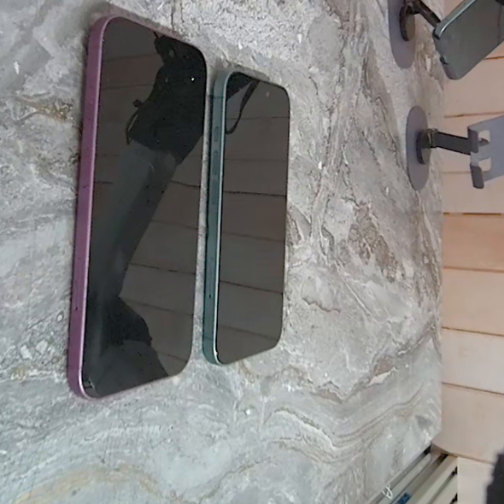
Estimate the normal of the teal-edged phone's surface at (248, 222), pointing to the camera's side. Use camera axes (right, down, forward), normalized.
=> (0.84, 0.08, -0.54)
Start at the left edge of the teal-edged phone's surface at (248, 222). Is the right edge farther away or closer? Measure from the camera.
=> Farther away
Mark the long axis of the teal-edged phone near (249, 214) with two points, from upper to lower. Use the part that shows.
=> (254, 70) and (243, 365)
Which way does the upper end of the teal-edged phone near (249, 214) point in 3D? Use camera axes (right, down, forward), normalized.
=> (0.04, -1.00, -0.08)
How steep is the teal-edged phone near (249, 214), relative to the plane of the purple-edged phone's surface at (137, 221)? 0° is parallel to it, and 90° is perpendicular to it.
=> 0°
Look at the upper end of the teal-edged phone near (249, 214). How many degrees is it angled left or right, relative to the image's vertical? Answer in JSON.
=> {"direction": "right", "degrees": 2}
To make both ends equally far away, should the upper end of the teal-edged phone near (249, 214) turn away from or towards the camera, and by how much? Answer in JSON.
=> {"turn": "away", "degrees": 1}
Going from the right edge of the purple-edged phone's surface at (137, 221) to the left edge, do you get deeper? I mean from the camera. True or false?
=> False
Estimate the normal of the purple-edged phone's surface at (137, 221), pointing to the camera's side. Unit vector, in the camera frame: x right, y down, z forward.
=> (0.85, 0.08, -0.53)
